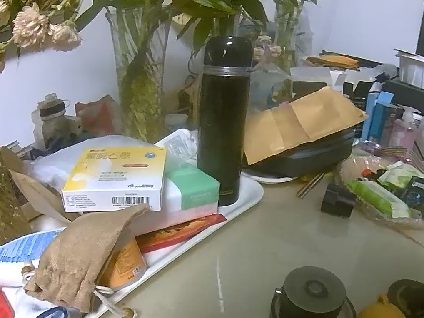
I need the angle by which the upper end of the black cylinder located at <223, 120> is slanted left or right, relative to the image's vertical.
1 deg right
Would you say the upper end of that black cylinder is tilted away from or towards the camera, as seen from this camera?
Towards
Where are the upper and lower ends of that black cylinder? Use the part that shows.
<226, 36> and <224, 205>
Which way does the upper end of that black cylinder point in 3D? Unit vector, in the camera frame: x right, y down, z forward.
x=-0.04, y=-0.93, z=-0.35
